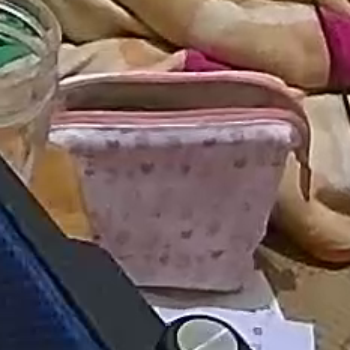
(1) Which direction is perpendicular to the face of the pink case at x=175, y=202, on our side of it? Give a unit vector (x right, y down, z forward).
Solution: [0.28, 0.56, -0.78]
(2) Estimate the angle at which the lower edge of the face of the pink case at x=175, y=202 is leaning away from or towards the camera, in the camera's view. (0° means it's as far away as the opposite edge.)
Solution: 38 deg away
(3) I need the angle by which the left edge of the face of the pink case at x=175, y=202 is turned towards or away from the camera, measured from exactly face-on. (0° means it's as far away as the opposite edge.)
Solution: 20 deg towards
